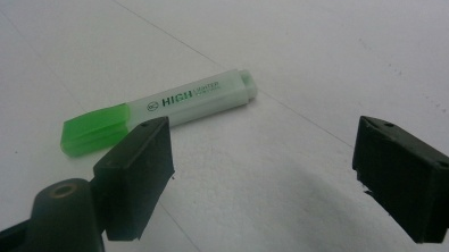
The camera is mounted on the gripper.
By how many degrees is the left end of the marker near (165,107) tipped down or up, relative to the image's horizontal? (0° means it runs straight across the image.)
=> 17° down
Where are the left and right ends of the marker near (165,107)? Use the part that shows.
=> (58,139) and (254,81)
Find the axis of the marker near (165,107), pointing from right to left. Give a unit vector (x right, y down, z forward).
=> (-0.95, 0.30, -0.04)
